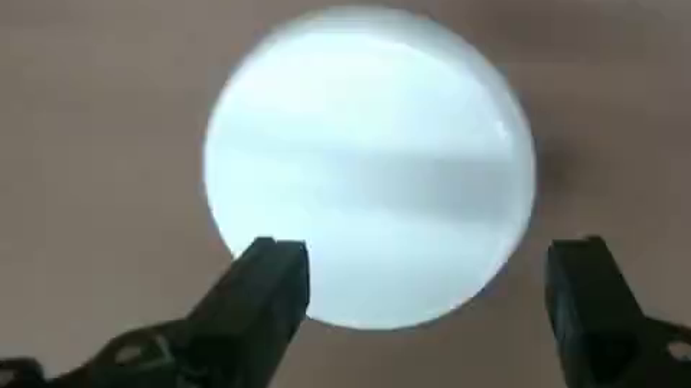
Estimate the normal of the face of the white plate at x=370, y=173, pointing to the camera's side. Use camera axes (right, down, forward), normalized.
(-0.29, 0.43, -0.85)
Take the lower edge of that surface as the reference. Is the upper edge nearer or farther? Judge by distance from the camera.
nearer
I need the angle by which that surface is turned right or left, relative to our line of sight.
16 deg left
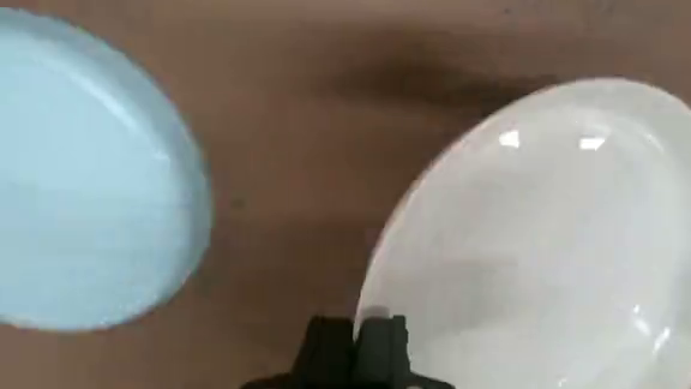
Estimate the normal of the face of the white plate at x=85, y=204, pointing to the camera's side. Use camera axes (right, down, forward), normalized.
(-0.08, 0.41, -0.91)
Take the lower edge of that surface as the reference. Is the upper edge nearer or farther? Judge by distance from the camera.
nearer
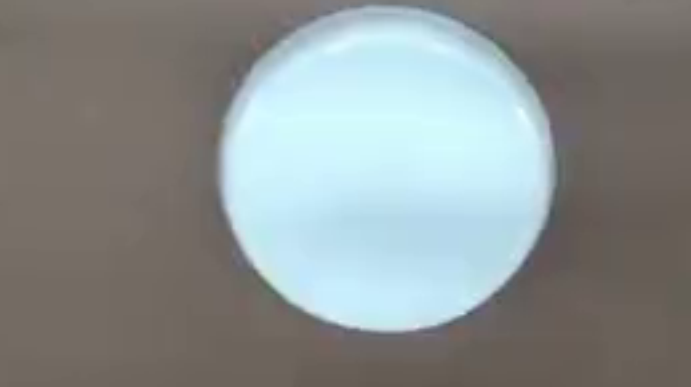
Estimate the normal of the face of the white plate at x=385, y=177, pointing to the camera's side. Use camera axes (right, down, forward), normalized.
(-0.08, 0.27, -0.96)
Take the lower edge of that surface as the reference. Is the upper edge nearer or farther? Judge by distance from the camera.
nearer
